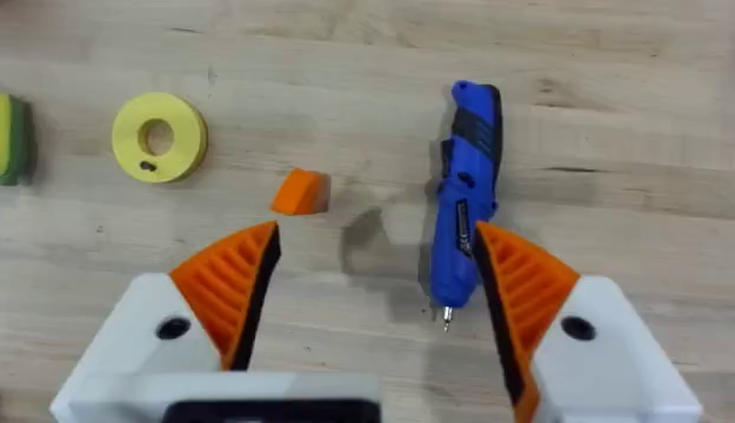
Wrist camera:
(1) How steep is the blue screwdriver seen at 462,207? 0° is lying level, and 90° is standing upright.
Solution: 3°
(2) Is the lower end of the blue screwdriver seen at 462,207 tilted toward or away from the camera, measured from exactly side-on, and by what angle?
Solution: toward the camera by 4°
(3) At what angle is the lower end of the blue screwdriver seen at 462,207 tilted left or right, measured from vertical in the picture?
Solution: left by 9°
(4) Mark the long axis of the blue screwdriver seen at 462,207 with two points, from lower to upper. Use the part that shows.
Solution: 442,330 and 483,82
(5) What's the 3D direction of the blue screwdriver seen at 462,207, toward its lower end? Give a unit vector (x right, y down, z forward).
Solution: x=-0.17, y=0.99, z=-0.02
